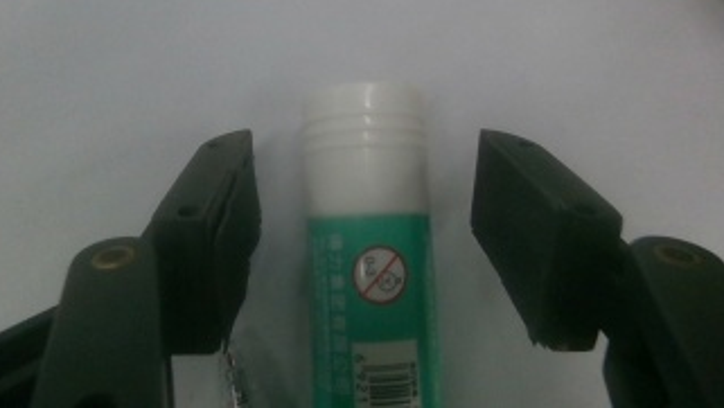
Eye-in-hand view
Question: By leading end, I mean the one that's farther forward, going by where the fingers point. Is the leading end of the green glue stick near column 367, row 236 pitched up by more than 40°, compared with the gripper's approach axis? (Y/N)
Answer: Y

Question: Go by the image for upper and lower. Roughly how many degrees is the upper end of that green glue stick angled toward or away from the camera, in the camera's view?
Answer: away by 1°

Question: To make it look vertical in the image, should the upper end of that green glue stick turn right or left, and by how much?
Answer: turn it right by 3°

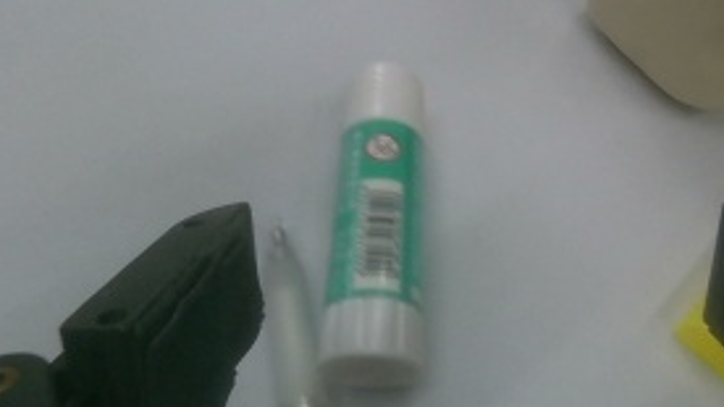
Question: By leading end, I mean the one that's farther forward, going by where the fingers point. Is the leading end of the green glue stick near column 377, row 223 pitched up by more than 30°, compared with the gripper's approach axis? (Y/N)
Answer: Y

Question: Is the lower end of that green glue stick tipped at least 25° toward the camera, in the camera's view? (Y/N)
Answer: Y

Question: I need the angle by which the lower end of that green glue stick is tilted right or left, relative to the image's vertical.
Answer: left by 2°

